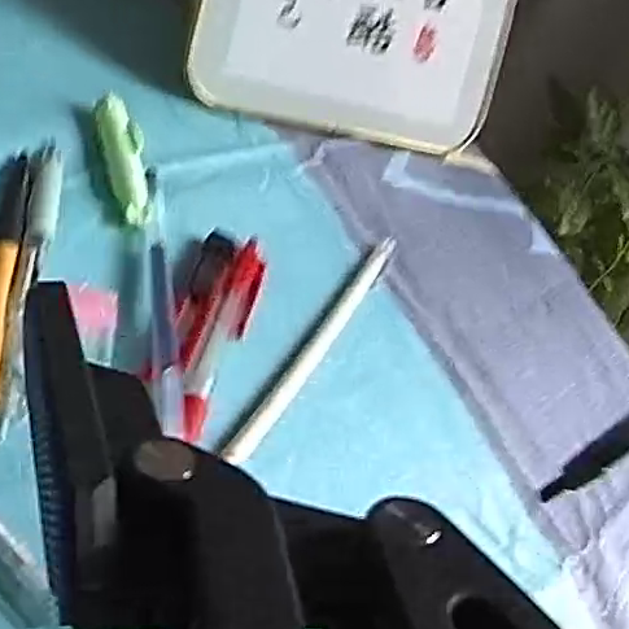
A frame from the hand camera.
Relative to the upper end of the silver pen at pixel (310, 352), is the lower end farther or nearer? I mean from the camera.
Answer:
nearer
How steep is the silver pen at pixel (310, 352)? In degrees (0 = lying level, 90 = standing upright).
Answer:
0 deg
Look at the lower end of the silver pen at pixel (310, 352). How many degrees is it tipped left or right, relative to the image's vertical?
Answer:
36 deg left
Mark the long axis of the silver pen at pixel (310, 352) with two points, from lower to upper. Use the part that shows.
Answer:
(226, 462) and (388, 237)
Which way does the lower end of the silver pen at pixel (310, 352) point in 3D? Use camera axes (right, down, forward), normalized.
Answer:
[-0.39, 0.53, -0.75]
